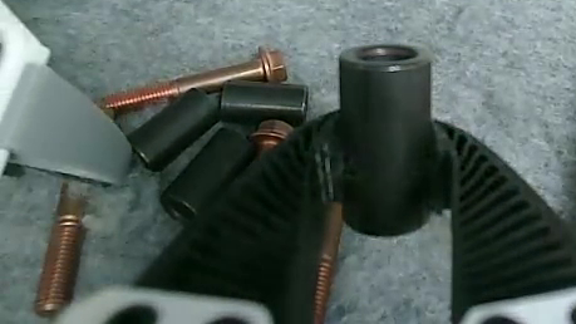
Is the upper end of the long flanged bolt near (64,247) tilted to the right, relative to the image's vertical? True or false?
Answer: true
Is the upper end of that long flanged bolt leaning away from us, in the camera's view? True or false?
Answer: true
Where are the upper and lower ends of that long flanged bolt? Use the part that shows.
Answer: (76,183) and (52,315)
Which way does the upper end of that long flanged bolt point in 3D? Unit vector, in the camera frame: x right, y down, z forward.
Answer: x=-0.06, y=-0.89, z=0.46
